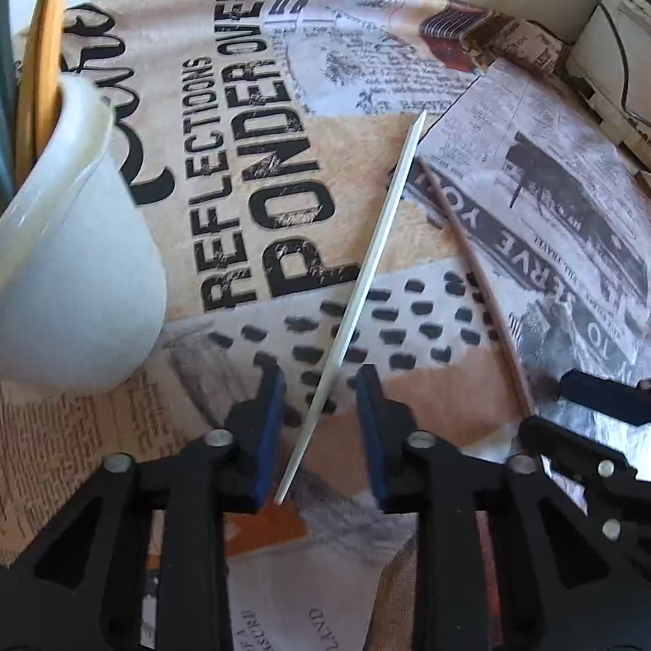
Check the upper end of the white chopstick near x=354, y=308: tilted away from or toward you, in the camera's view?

Away

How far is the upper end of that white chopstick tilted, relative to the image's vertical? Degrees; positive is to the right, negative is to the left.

20

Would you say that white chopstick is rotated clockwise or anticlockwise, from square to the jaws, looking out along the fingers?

Clockwise

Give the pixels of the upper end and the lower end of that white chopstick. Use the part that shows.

x=421, y=110 and x=276, y=503

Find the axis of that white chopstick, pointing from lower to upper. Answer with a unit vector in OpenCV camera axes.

[0.35, -0.89, 0.30]

